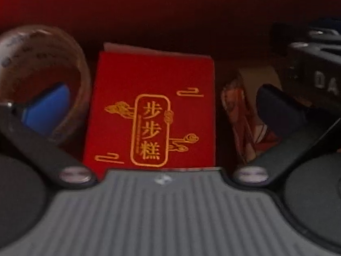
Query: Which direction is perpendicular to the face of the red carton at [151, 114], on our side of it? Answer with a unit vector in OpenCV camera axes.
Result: x=0.08, y=-0.23, z=-0.97
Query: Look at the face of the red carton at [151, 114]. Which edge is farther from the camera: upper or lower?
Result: upper
